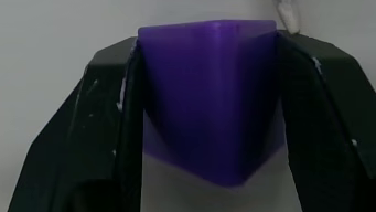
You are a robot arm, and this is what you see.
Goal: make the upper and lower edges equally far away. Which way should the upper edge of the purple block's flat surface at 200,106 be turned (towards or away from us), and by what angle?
Turn it 15 degrees away from us
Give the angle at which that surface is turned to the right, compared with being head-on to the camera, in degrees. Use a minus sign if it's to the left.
-29
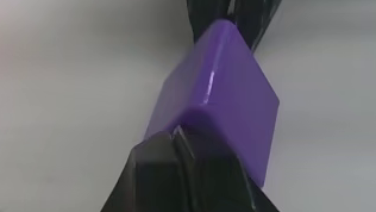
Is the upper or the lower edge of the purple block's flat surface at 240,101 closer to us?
Lower
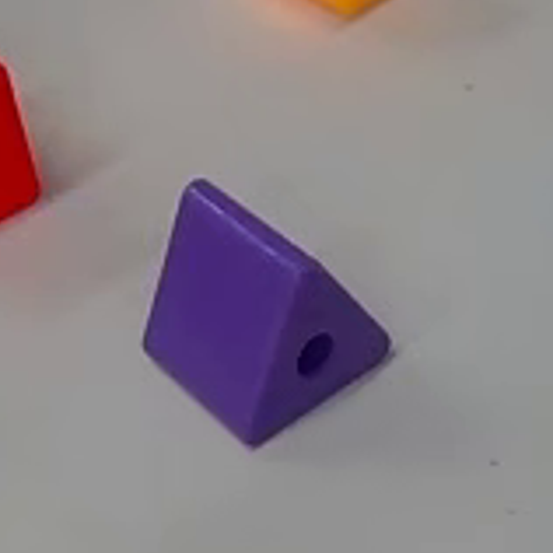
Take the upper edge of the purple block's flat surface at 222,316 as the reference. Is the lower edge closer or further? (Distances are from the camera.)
Further
